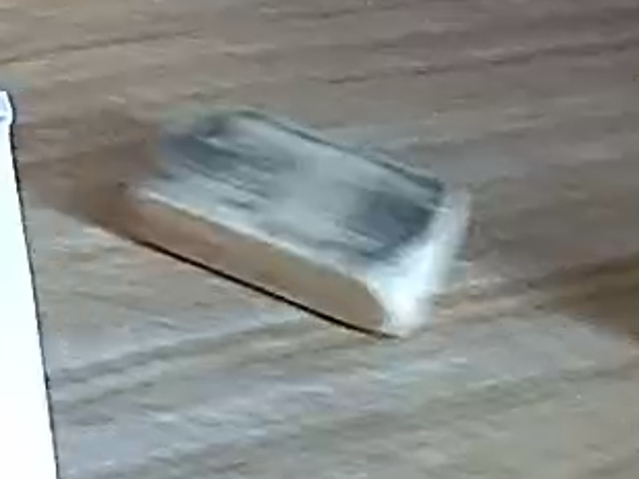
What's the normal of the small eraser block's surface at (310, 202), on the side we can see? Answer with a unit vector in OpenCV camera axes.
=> (0.08, -0.68, -0.73)
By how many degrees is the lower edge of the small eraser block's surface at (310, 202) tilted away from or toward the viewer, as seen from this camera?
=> 45 deg toward
